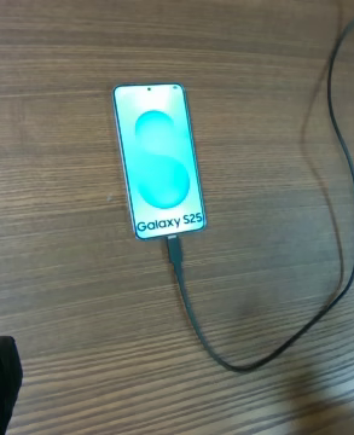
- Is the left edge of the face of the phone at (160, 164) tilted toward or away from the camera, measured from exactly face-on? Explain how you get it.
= Normal (right, down, forward): [0.24, -0.05, -0.97]
Result: Toward.
